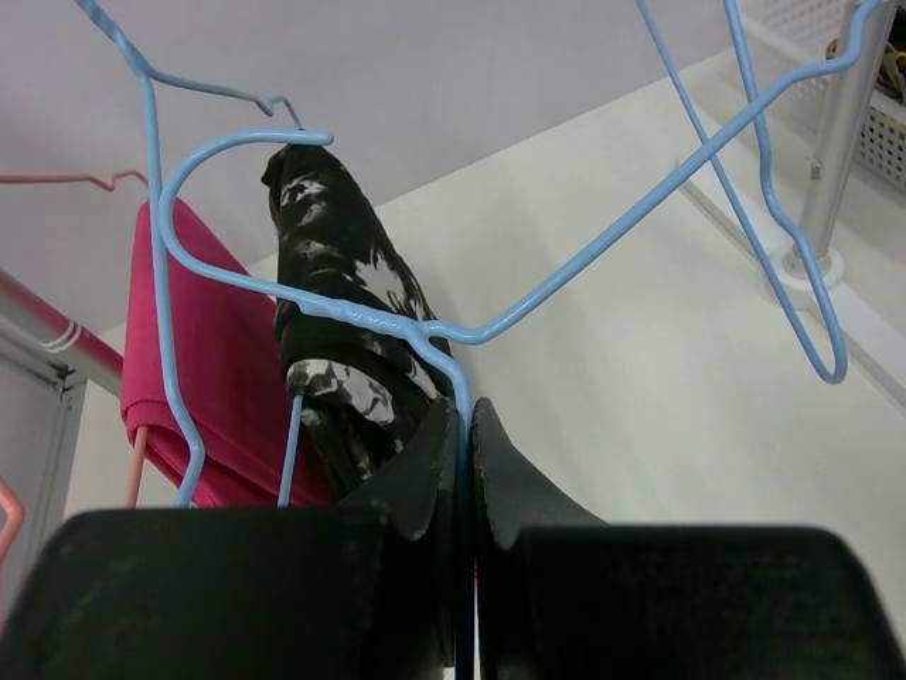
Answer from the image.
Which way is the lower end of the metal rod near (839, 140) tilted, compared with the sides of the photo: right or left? Left
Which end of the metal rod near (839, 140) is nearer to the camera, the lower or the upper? The upper end
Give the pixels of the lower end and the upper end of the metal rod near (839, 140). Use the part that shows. (805, 256) and (883, 1)
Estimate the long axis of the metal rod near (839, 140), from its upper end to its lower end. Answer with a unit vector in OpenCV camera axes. (0.31, 0.54, 0.78)
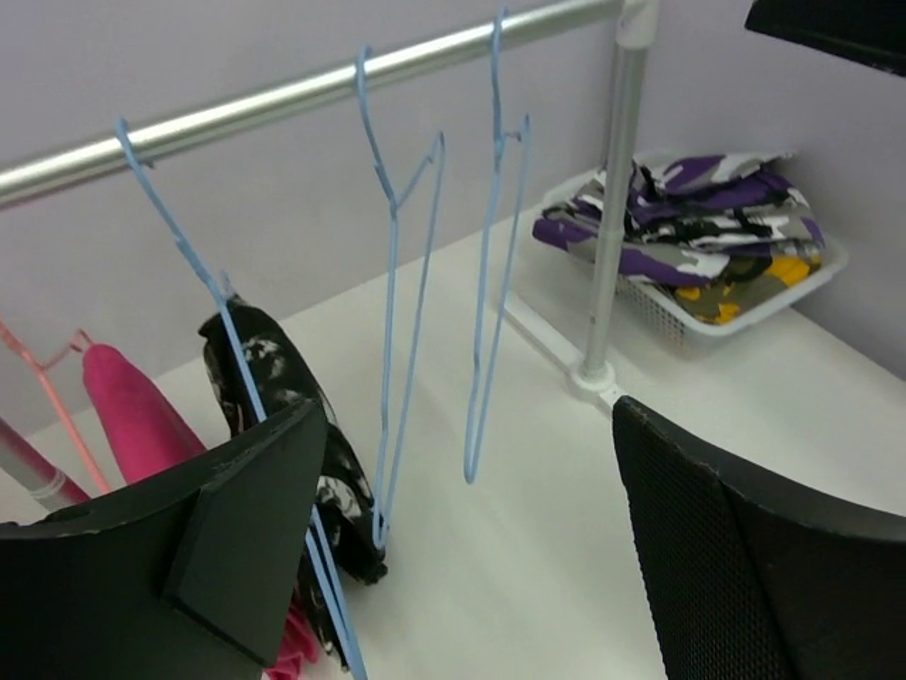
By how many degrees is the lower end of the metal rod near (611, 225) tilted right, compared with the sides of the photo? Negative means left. -7
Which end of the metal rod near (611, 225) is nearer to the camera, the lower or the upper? The upper end
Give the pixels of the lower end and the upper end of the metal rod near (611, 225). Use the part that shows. (591, 382) and (633, 48)
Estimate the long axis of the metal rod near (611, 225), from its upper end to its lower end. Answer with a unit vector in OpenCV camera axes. (0.12, 0.64, 0.76)
